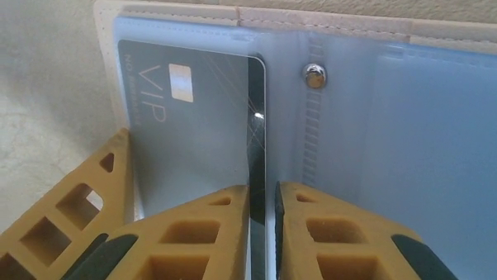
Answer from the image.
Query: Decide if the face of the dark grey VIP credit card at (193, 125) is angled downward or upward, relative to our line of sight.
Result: Downward
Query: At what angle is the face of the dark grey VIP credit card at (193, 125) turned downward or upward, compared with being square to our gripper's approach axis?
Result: Upward by 6 degrees
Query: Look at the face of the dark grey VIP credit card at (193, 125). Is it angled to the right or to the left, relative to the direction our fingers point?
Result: To the left
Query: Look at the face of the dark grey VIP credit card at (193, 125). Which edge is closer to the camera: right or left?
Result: The right edge
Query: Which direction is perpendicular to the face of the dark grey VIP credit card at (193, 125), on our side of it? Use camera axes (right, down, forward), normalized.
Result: (-0.51, 0.46, -0.73)
